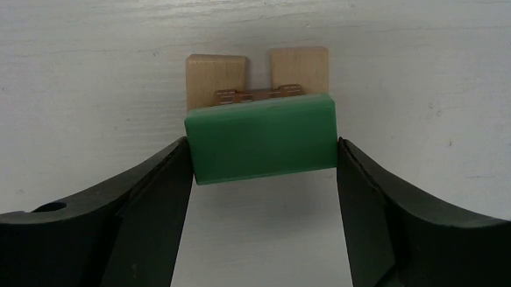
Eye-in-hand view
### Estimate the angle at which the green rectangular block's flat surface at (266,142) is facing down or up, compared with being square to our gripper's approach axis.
37° up.

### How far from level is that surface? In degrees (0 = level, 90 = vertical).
2°.

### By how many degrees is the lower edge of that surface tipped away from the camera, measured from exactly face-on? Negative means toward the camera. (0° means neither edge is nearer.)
19

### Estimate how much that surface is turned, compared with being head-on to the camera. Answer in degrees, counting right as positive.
1

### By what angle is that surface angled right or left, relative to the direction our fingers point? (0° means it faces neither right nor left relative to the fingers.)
5° right.

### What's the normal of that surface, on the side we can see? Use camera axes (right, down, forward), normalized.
(-0.01, 0.34, -0.94)

